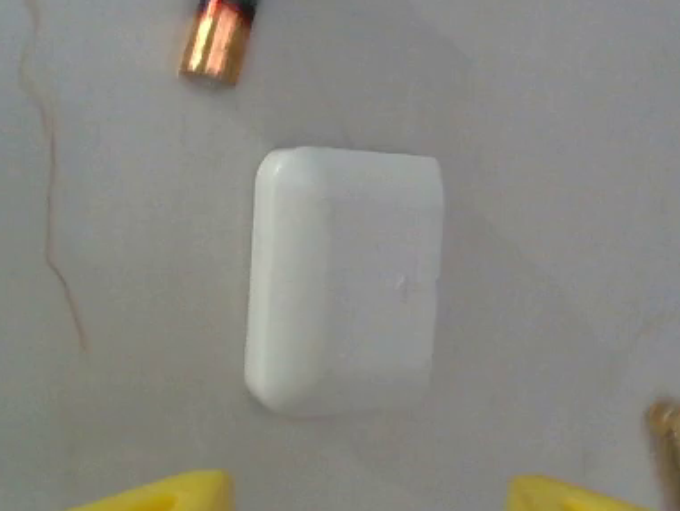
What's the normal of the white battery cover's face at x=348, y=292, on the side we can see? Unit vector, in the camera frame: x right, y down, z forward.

[0.44, 0.13, -0.89]

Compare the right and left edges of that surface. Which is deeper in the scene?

right

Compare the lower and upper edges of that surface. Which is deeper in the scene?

lower

